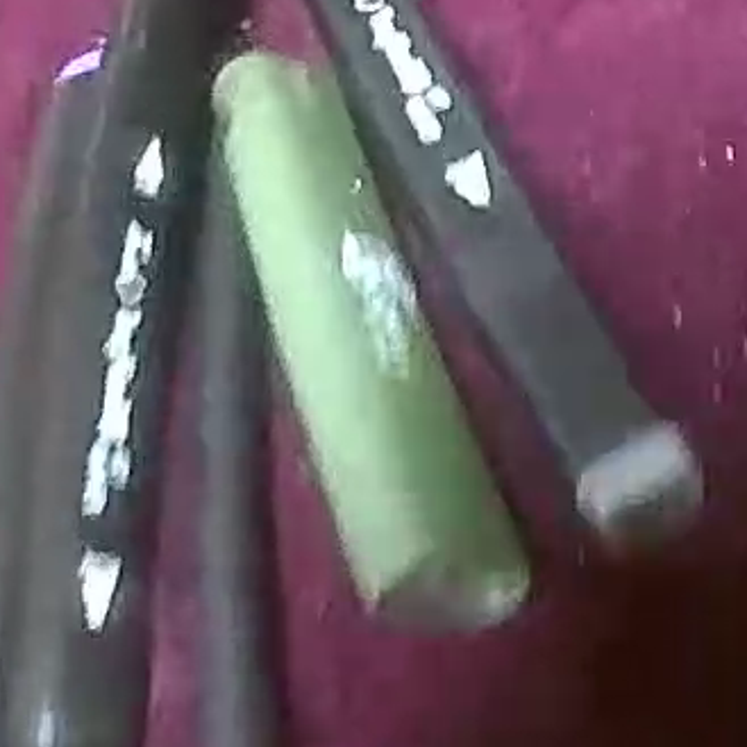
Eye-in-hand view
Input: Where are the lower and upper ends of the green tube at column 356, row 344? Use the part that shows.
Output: column 461, row 641 and column 271, row 42
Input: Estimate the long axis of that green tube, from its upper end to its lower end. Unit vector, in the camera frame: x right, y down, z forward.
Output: (0.27, 0.77, -0.57)
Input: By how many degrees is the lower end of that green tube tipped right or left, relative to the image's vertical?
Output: Right by 18 deg
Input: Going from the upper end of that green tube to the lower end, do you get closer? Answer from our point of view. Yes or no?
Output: Yes
